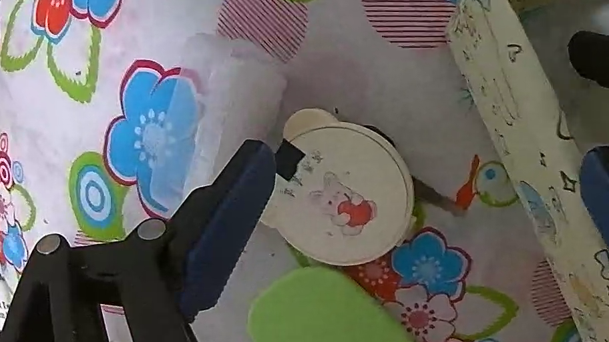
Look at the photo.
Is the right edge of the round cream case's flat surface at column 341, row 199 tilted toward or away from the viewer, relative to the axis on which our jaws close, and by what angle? 0 degrees
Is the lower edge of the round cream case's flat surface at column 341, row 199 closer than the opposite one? No
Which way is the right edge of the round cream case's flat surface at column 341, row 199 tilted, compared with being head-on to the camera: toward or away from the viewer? Toward
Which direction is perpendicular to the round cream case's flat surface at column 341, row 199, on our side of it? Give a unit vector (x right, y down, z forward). [-0.28, 0.18, -0.94]
